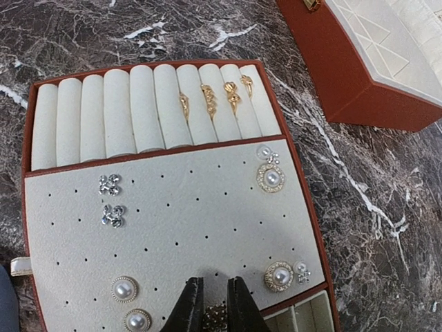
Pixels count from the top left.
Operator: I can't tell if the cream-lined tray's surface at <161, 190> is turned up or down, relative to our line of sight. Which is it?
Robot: Up
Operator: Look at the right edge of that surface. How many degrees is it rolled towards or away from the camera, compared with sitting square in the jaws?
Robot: 13 degrees away
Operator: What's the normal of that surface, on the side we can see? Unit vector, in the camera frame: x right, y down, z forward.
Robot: x=0.23, y=-0.35, z=-0.91
